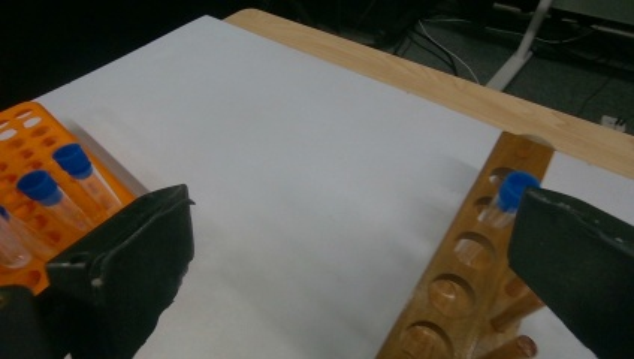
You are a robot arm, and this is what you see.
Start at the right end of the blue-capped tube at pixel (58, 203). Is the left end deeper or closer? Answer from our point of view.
Closer
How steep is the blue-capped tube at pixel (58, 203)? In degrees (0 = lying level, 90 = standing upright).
81 deg
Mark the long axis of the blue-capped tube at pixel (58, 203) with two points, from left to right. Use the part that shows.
(26, 174) and (88, 230)
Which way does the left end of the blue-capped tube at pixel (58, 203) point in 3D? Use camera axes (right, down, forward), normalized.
(0.08, -0.57, -0.82)
